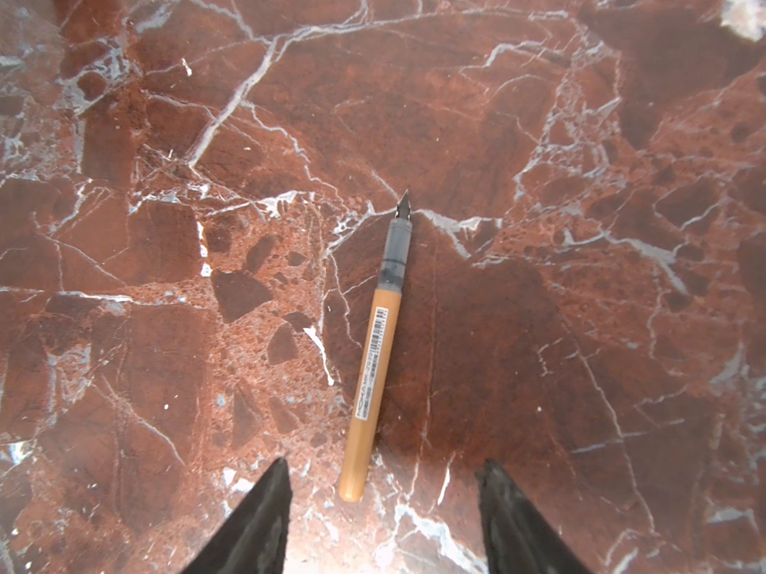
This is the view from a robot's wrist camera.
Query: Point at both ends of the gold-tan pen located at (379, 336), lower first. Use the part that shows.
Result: (349, 501) and (406, 190)
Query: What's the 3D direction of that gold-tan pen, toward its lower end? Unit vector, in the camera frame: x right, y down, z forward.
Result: x=-0.19, y=0.96, z=-0.18
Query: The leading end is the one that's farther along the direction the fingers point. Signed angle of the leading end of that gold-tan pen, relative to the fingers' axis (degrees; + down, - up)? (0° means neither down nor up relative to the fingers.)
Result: -53
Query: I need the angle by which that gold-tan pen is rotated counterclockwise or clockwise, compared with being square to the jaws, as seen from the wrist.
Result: clockwise by 14°
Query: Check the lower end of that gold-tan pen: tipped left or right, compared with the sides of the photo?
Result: left
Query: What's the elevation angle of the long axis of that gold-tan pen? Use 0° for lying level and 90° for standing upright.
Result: 2°
